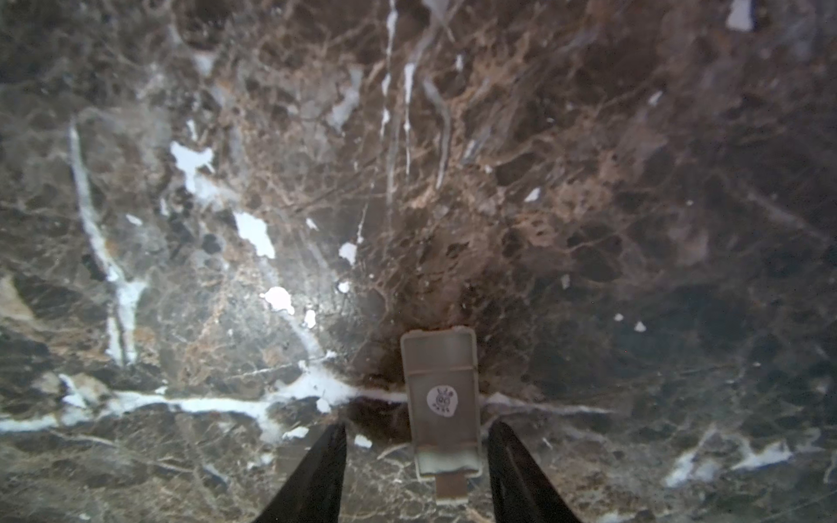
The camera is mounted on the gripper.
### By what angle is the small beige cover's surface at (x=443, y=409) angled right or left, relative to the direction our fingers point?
3° left

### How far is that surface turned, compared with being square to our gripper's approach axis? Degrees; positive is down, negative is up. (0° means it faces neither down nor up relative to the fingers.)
-7

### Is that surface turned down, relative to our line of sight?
Yes

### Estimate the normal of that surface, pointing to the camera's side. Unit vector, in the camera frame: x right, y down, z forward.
(-0.03, 0.32, -0.95)

